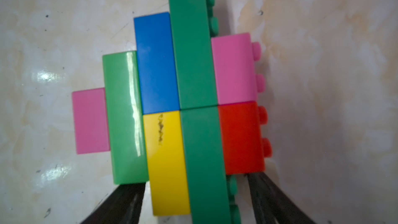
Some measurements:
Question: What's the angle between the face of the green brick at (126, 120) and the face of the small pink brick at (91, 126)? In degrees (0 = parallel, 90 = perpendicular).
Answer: 1°

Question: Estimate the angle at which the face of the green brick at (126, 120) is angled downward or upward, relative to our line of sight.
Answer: down by 8°

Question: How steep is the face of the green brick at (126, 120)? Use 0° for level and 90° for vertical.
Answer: 0°

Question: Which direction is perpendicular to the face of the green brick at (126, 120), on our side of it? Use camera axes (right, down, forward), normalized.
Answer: (-0.05, 0.09, -0.99)

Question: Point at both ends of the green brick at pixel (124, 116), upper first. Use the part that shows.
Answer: (120, 50) and (130, 187)

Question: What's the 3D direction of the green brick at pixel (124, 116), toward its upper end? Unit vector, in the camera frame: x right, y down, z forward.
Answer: (-0.09, -0.99, -0.08)

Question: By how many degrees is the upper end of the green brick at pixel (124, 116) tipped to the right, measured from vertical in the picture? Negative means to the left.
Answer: -4

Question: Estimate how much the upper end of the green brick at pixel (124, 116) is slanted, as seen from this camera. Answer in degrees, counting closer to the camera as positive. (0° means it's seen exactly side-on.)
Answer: 4

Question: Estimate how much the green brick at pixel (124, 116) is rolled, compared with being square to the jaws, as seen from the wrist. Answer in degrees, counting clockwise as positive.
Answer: -7

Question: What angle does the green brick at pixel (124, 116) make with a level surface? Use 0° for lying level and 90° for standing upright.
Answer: 0°

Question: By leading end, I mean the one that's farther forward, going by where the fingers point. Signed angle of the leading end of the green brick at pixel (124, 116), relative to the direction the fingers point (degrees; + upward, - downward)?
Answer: 62

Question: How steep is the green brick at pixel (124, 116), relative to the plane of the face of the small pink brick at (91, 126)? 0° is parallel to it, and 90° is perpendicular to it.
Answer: 1°

